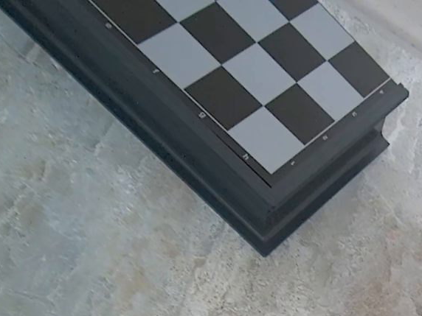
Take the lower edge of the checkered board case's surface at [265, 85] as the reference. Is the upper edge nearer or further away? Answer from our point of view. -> further away
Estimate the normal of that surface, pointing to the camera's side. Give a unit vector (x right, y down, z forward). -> (0.06, -0.68, -0.73)
